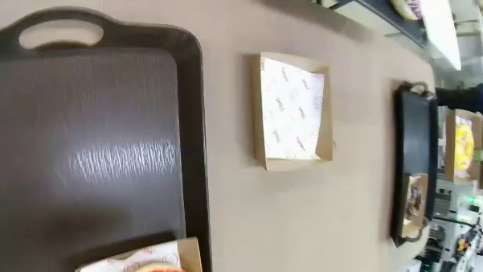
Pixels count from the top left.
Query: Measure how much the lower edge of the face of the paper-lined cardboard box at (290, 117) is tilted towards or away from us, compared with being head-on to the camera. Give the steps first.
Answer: Normal (right, down, forward): x=0.57, y=0.00, z=-0.82
Result: Towards by 3 degrees.
